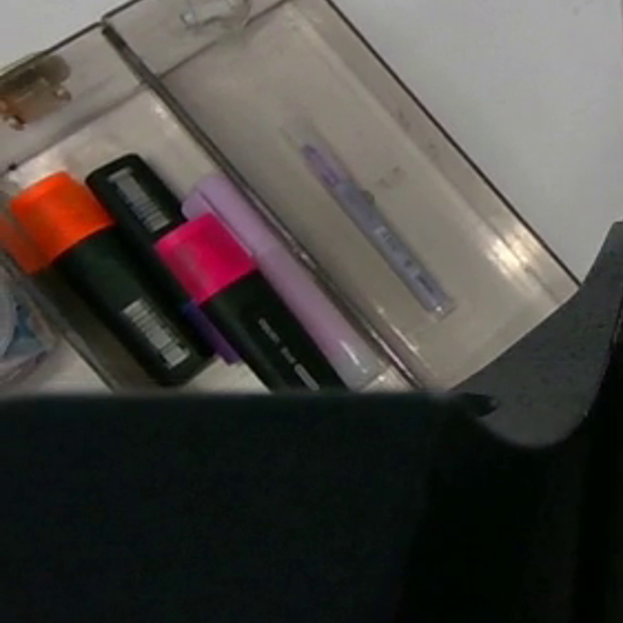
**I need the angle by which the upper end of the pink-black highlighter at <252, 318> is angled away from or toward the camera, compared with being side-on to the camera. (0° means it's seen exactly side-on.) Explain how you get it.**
Ends: upper <176, 227>; lower <326, 405>
Axis, lower to upper (right, down, forward): (-0.62, -0.78, 0.06)
Result: away by 5°

